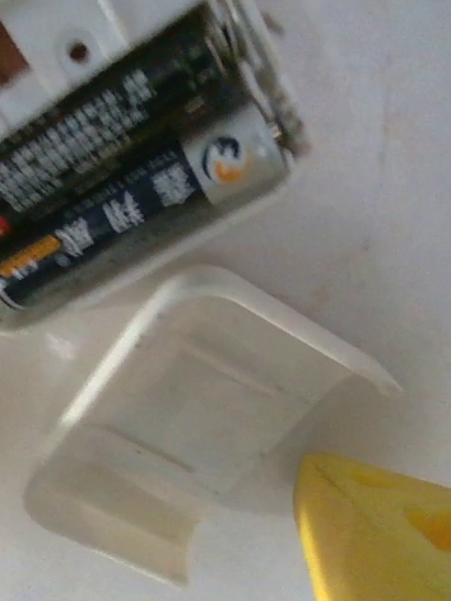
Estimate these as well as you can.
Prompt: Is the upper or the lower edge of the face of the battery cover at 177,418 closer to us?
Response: The upper edge.

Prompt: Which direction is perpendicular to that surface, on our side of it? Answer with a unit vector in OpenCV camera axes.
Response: (0.14, 0.46, -0.88)

